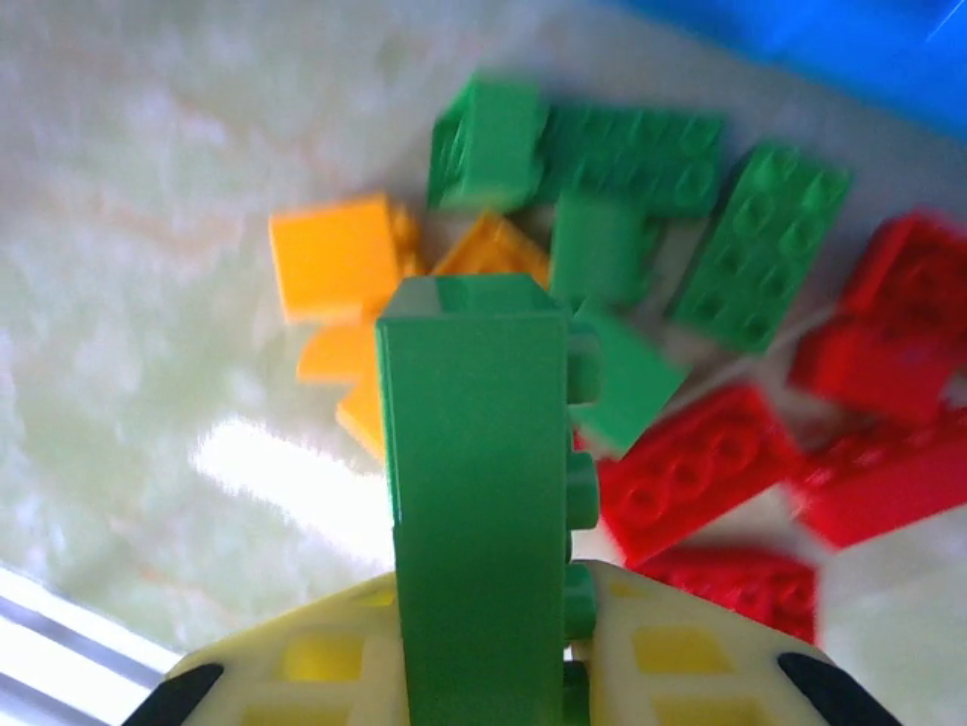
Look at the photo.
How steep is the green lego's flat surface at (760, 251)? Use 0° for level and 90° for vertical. 2°
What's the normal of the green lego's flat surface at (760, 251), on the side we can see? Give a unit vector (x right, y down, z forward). [-0.11, 0.04, -0.99]
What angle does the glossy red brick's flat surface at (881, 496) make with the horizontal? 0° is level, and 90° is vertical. 1°
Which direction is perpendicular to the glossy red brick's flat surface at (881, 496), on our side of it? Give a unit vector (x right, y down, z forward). [-0.09, 0.04, -1.00]
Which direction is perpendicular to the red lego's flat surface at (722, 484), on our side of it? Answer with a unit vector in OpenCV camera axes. [-0.13, -0.04, -0.99]
